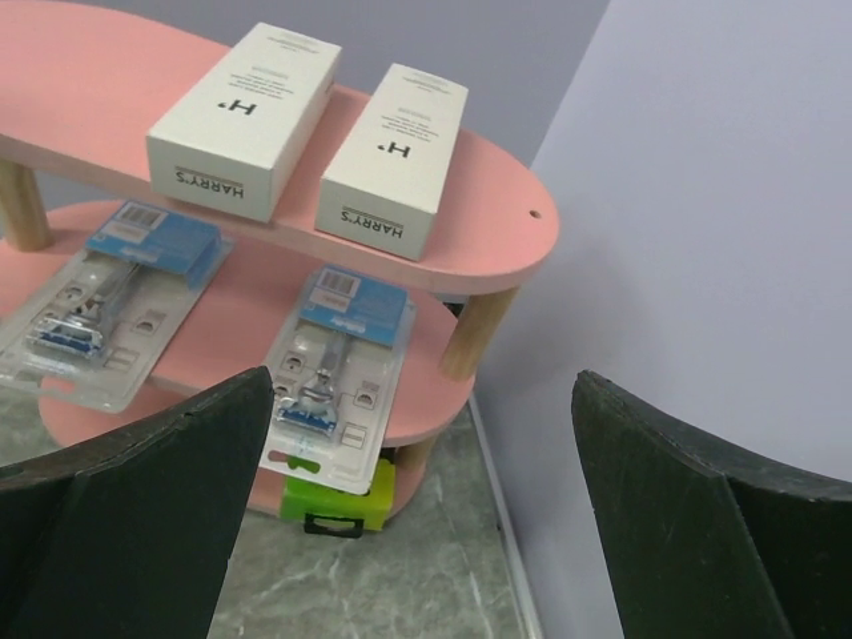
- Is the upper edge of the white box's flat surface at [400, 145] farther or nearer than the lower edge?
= farther
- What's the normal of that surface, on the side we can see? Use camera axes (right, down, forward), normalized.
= (0.25, -0.67, -0.70)
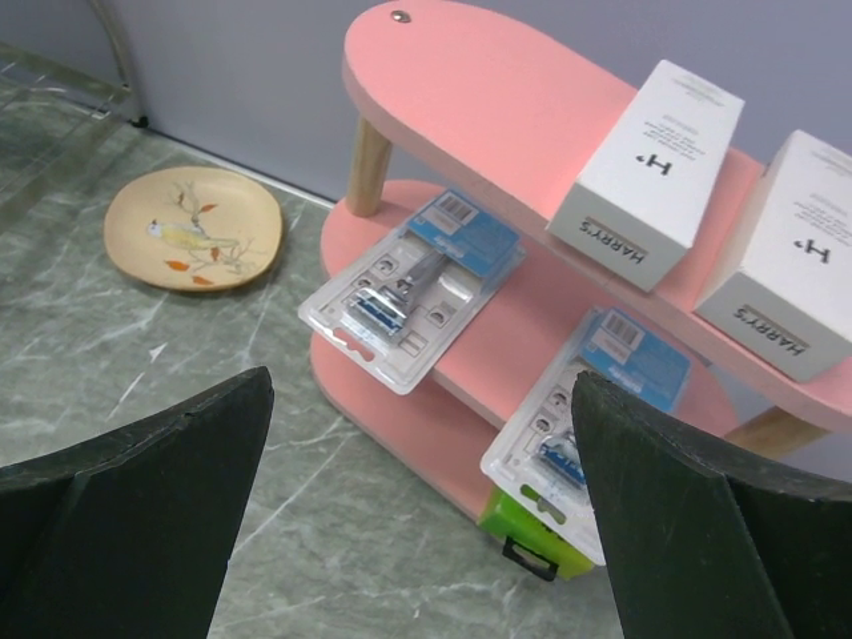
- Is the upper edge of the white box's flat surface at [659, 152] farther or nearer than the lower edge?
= farther
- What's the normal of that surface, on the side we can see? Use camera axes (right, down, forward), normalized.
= (0.21, -0.57, -0.79)
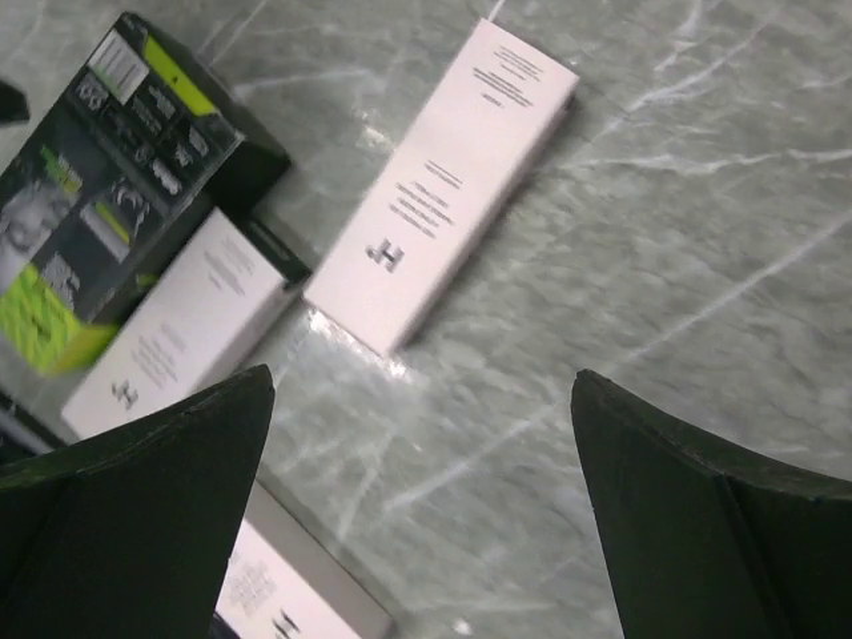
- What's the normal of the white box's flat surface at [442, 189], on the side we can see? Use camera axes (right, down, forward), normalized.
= (-0.23, 0.05, -0.97)
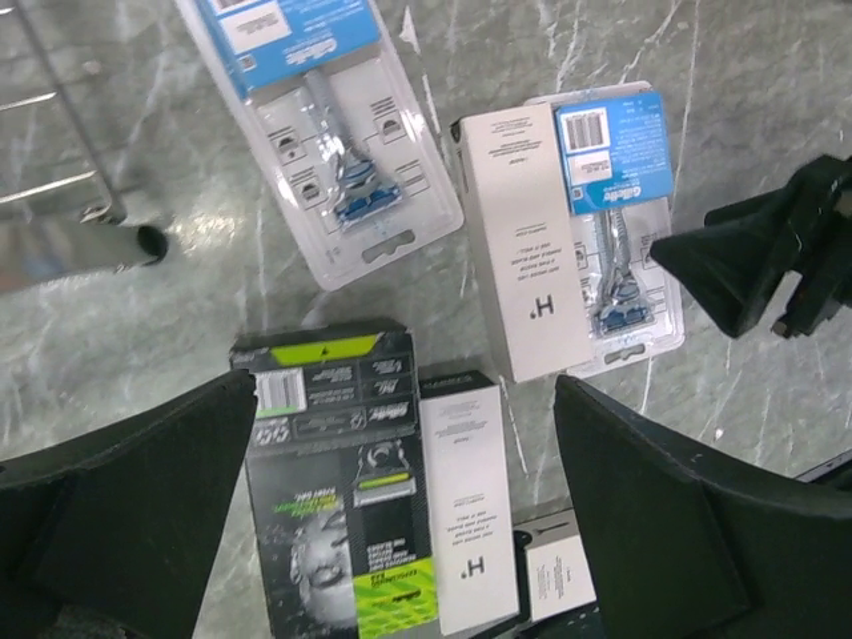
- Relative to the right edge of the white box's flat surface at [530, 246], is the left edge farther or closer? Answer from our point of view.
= closer
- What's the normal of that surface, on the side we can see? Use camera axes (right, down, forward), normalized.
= (0.27, 0.12, -0.96)
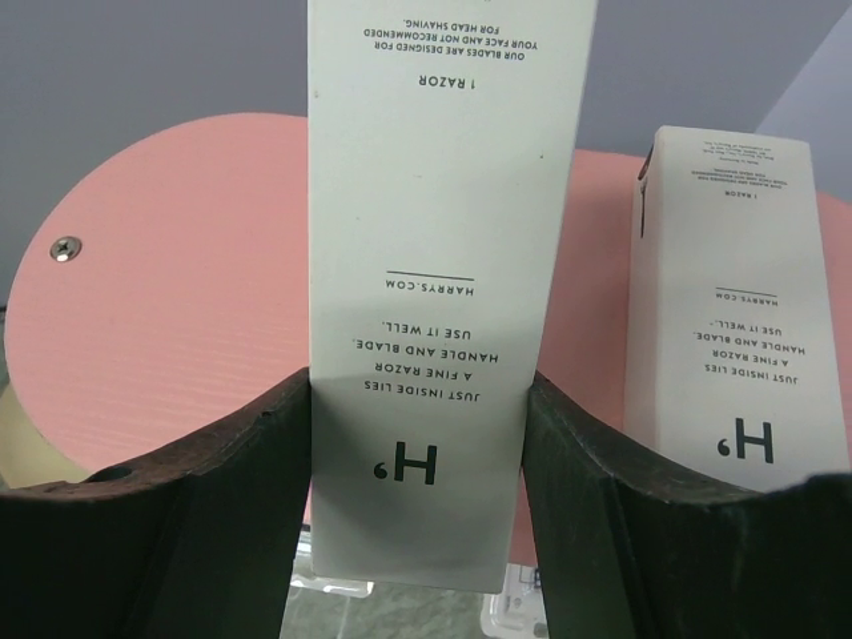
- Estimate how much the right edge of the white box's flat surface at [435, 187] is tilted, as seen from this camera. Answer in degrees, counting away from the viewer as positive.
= -4
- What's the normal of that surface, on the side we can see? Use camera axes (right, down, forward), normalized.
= (-0.09, 0.35, -0.93)
